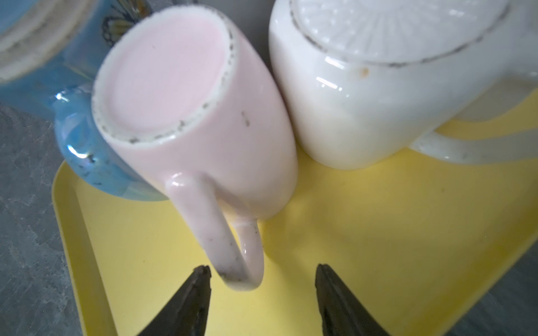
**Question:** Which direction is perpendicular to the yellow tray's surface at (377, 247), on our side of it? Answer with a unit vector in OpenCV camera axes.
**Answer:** [-0.18, -0.31, -0.93]

